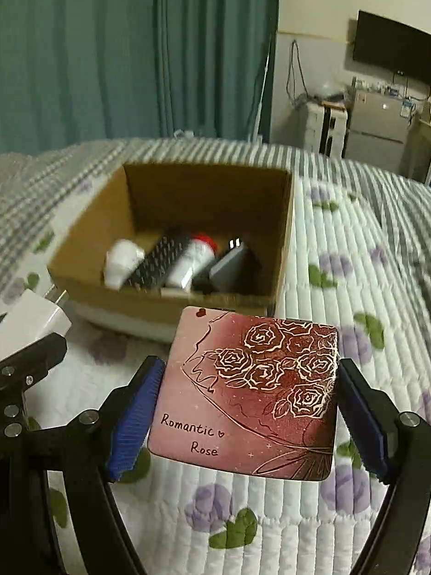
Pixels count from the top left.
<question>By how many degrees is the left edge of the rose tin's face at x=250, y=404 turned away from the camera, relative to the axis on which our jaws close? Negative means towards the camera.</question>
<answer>1</answer>
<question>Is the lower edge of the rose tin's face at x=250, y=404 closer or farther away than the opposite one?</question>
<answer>closer</answer>
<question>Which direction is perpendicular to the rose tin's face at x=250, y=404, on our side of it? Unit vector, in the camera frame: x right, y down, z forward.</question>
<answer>x=-0.12, y=-0.56, z=-0.82</answer>
